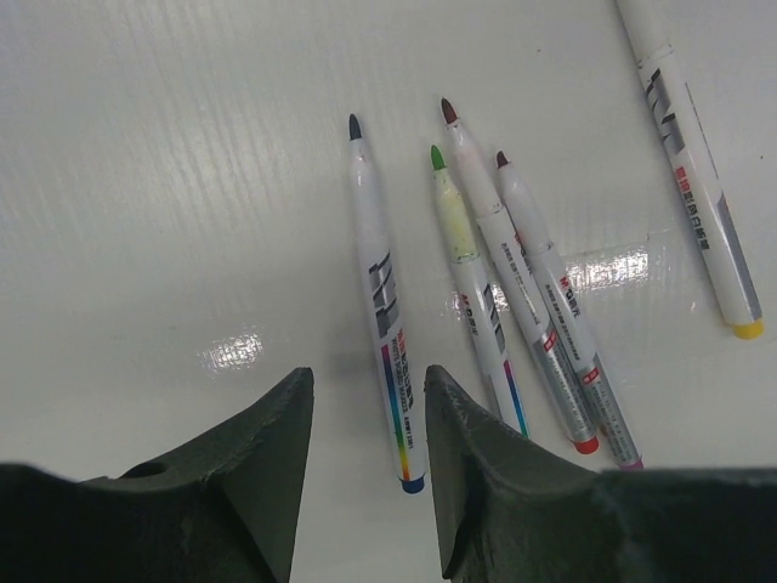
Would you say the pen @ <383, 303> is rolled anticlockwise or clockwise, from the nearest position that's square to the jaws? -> anticlockwise
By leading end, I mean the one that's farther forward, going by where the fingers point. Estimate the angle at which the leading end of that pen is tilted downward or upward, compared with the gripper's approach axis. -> 57° up
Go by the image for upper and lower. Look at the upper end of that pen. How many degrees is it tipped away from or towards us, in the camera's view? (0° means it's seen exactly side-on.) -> 18° towards
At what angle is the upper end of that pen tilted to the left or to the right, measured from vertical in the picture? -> 10° left
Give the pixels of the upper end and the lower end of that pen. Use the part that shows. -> <351, 114> and <415, 492>
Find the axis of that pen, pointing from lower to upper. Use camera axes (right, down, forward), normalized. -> x=-0.16, y=-0.96, z=-0.24
